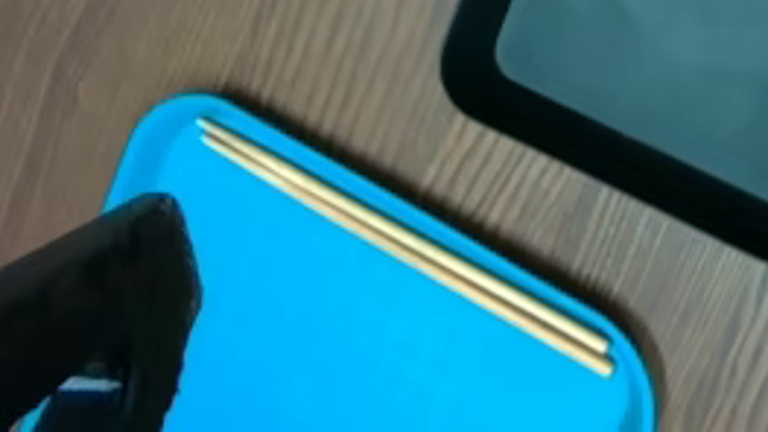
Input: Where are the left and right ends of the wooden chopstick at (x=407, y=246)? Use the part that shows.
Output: (x=196, y=125) and (x=615, y=363)
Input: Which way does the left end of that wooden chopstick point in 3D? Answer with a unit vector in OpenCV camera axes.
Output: x=-0.82, y=-0.48, z=0.31
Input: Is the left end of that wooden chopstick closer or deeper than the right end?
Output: deeper
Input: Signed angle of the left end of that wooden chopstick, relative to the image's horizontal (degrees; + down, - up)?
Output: -30
